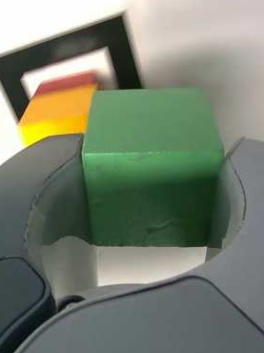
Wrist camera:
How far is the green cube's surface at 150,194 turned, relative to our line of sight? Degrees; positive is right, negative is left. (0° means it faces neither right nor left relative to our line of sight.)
0
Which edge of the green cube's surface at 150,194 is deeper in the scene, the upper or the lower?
The lower edge
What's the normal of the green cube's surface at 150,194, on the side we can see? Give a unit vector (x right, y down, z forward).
(-0.04, 0.52, -0.85)
